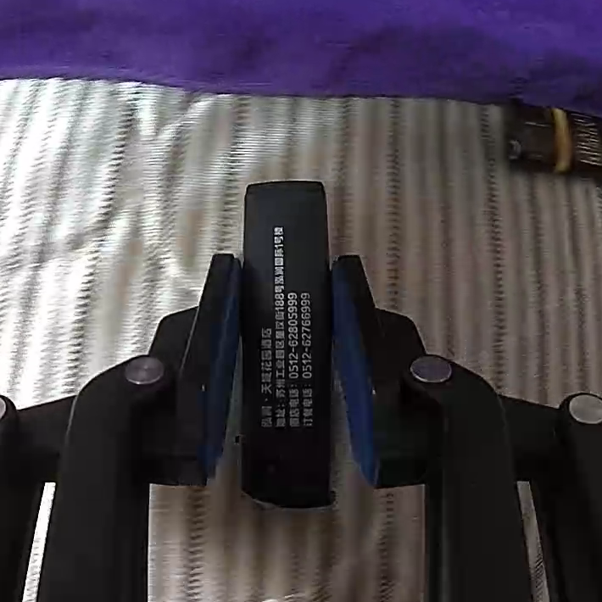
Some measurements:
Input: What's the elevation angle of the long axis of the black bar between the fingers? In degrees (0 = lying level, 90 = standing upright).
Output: 2°.
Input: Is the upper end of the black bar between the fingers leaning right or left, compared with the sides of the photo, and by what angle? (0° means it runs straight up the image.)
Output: 1° right.
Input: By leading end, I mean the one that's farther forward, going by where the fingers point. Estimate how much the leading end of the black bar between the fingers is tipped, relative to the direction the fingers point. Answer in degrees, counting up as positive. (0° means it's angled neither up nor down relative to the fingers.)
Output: 45
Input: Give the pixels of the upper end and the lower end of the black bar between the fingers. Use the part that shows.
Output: (x=290, y=180) and (x=286, y=509)
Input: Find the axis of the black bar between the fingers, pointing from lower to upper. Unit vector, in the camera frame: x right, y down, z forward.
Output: x=0.00, y=-0.98, z=0.21
